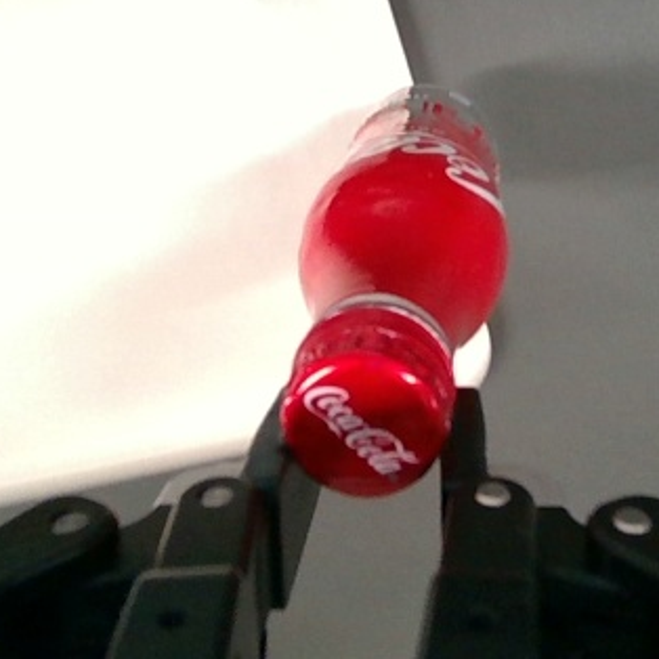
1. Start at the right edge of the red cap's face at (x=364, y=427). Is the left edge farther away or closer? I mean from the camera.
farther away
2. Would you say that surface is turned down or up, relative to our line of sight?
down
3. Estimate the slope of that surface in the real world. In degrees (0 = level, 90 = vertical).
1 degree
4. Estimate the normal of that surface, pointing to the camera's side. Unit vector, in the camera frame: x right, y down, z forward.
(-0.18, 0.46, -0.87)
